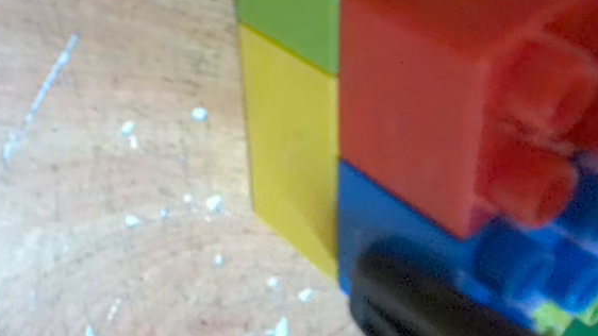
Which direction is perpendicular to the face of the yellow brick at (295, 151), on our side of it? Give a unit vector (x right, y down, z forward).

(-0.62, 0.58, -0.53)

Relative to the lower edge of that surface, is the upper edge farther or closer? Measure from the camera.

closer

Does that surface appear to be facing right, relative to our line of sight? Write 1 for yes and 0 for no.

0

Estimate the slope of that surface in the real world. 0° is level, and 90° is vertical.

85°

